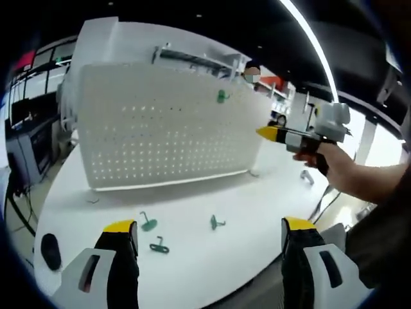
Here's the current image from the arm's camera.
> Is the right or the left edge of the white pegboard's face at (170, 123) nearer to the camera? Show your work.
Normal (right, down, forward): x=0.48, y=0.44, z=-0.76
Result: left
